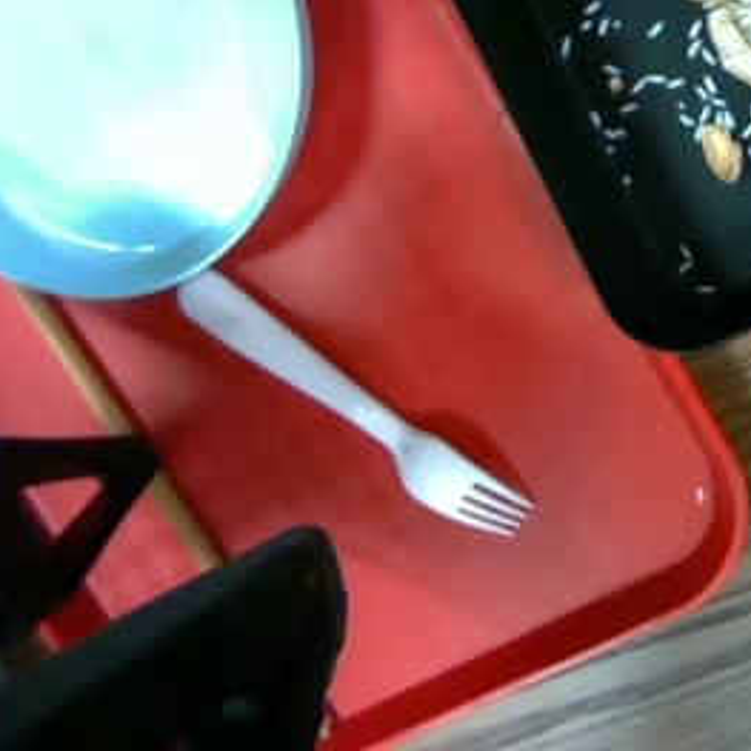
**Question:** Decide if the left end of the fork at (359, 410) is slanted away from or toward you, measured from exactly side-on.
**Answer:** away from me

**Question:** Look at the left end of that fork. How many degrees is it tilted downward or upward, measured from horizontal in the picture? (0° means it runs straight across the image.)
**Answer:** upward by 38°

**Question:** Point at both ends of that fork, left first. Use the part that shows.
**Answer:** (189, 279) and (516, 531)

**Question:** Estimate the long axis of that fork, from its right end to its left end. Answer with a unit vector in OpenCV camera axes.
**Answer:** x=-0.75, y=-0.62, z=0.23

